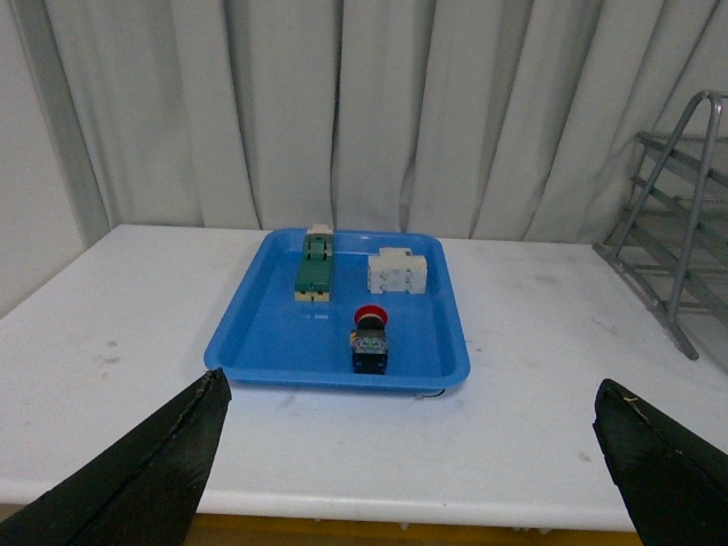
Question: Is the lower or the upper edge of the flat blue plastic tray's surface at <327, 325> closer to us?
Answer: Lower

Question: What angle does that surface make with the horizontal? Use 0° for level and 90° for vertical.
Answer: 0 deg

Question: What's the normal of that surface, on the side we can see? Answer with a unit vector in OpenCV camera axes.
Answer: x=0.04, y=-0.85, z=-0.52

